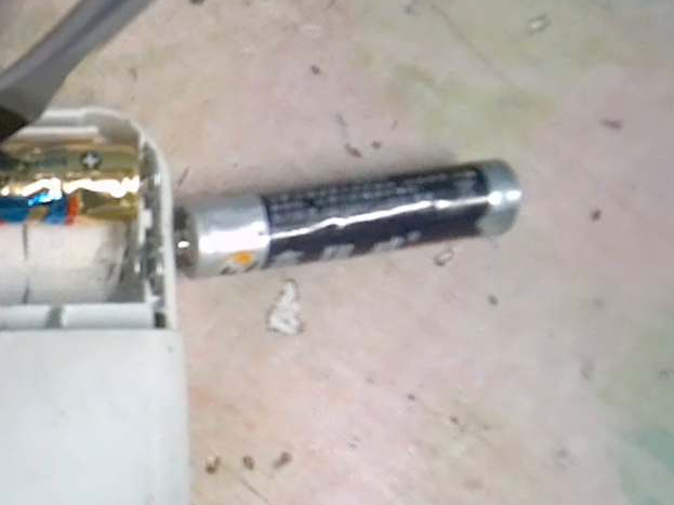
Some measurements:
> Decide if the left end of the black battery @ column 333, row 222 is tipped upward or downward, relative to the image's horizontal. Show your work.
Ends: left column 179, row 247; right column 521, row 194
Result: down
